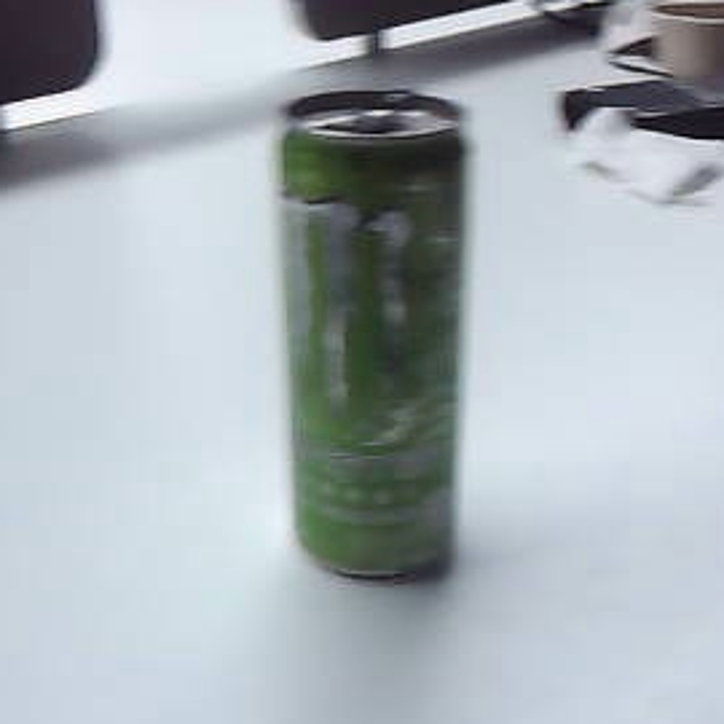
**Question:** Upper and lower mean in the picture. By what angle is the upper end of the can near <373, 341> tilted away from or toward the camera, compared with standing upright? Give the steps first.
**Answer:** Ends: upper <372, 93>; lower <375, 577>
Axis, lower to upper (right, down, forward): (-0.01, -0.91, -0.42)
Up: (0.01, -0.90, -0.43)
Result: 0°

